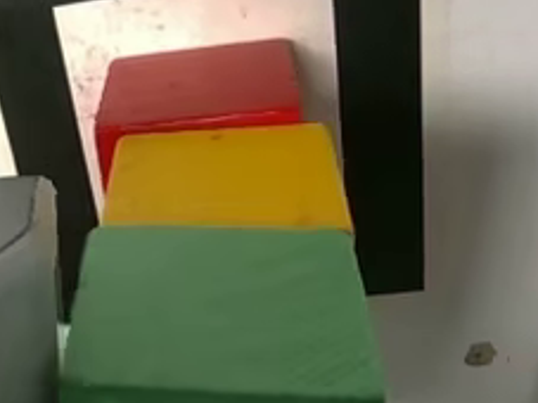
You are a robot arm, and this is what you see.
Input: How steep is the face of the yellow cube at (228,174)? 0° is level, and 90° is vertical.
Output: 90°
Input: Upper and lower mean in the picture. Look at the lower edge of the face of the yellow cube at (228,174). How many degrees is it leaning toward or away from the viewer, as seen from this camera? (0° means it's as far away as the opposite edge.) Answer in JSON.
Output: {"direction": "toward", "degrees": 63}
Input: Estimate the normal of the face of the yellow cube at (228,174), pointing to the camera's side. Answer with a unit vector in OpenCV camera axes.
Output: x=-0.04, y=-0.87, z=-0.48
